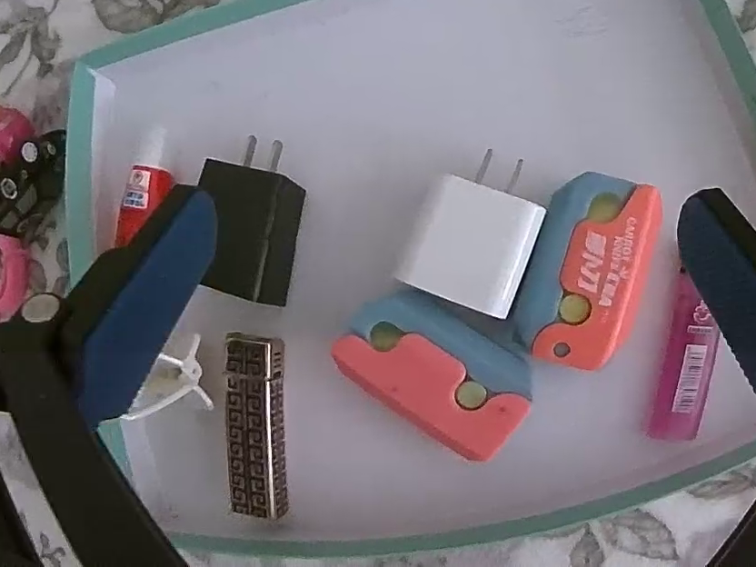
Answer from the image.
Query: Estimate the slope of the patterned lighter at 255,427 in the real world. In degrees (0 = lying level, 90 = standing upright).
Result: 1°
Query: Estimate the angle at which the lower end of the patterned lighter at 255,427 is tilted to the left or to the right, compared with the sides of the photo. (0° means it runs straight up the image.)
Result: to the right by 1°
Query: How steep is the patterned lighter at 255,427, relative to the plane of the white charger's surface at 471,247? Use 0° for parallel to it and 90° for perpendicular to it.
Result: 1°
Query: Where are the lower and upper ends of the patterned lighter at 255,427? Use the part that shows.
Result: 260,519 and 255,334
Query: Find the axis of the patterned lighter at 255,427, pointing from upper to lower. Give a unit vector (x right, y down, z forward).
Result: x=-0.02, y=1.00, z=0.00
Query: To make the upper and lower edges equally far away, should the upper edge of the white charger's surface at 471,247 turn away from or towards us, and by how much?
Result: turn it towards us by 5°
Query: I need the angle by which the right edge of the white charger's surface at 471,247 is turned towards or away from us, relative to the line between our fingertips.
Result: towards us by 6°
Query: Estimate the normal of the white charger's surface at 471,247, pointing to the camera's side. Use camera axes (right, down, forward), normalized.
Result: x=-0.22, y=-0.02, z=-0.98
